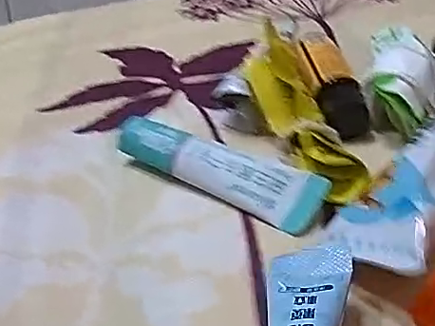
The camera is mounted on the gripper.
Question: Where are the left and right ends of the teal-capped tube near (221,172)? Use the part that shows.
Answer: (119,132) and (322,214)

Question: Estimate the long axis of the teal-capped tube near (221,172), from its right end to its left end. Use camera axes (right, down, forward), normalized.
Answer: [-0.81, -0.33, 0.48]

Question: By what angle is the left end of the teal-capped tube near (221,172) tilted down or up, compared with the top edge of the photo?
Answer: 22° up

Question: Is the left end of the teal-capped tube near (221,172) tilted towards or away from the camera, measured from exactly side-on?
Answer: Away

